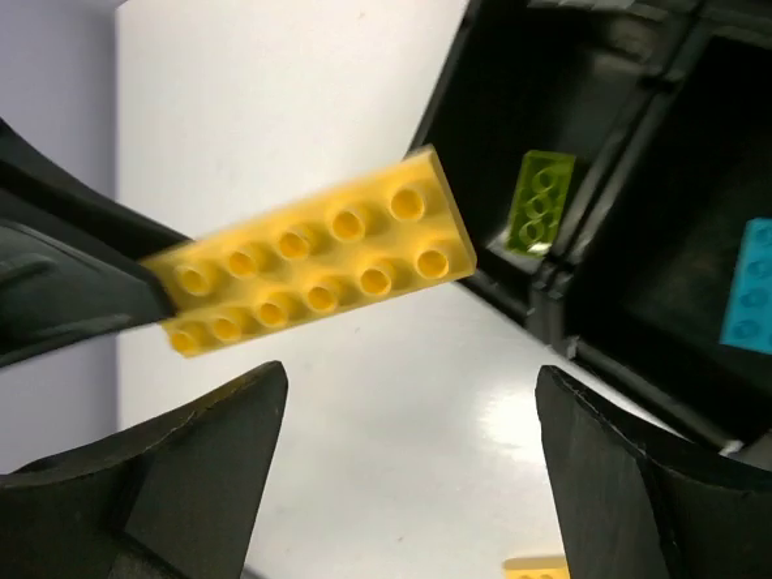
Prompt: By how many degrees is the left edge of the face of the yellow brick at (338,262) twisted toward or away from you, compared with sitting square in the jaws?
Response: Away by 7 degrees

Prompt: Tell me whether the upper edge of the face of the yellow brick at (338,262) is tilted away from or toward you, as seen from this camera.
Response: Toward

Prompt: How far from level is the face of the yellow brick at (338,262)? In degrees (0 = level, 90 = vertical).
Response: 38 degrees

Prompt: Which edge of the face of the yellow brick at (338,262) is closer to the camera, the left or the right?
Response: Right

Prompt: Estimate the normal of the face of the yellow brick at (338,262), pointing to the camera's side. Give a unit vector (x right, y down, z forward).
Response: [-0.20, 0.43, -0.88]

